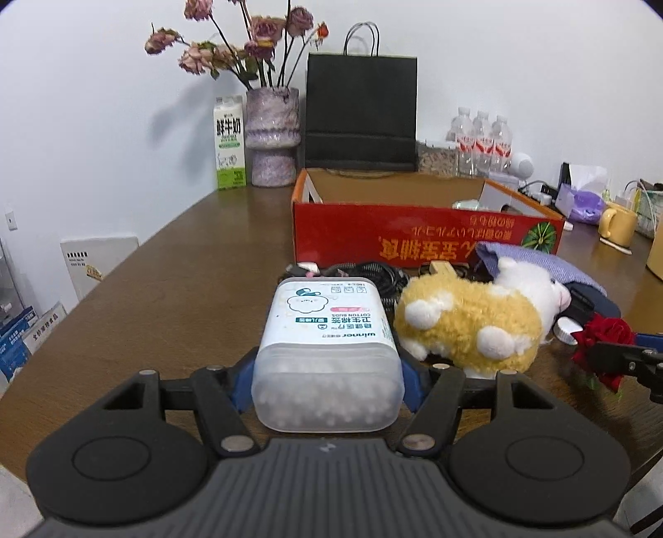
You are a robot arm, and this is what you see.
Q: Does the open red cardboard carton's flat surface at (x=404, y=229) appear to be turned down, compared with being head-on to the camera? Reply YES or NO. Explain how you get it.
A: Normal (right, down, forward): [0.04, 0.48, -0.87]
Result: YES
